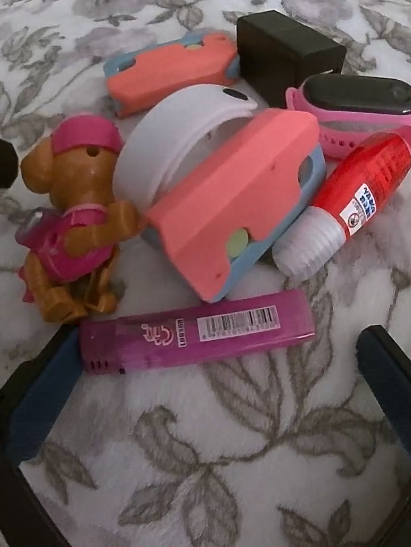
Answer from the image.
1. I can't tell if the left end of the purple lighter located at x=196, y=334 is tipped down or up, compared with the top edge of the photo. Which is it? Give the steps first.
Ends: left x=79, y=352; right x=311, y=308
Result: down
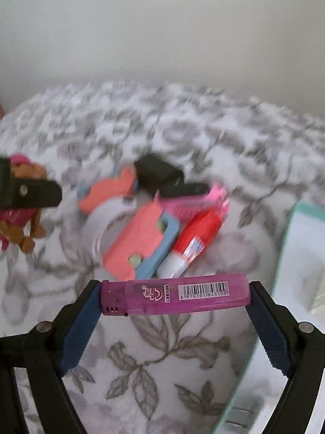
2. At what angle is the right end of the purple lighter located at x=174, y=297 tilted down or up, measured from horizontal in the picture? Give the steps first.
Ends: right x=249, y=288; left x=99, y=299
Result: 4 deg up
